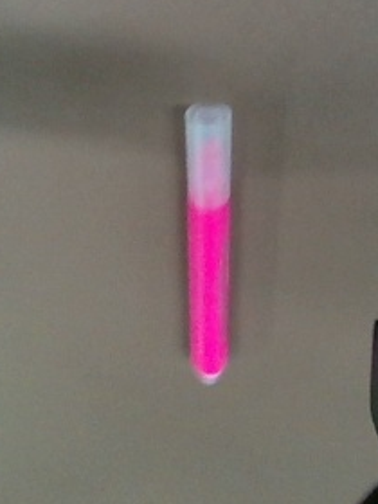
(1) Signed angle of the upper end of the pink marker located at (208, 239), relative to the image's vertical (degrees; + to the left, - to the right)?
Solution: -1
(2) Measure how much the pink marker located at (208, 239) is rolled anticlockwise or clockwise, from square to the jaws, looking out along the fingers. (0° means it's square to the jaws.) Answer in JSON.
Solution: {"direction": "clockwise", "degrees": 2}
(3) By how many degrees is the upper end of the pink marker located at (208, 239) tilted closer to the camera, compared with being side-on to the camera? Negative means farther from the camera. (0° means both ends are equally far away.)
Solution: 46
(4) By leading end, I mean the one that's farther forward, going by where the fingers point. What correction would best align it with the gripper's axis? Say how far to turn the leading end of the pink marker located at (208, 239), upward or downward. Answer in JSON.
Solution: {"turn": "up", "degrees": 63}
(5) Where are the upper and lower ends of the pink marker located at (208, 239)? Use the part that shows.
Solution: (210, 105) and (206, 384)
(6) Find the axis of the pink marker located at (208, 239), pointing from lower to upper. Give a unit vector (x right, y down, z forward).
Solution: (-0.01, -0.71, -0.70)
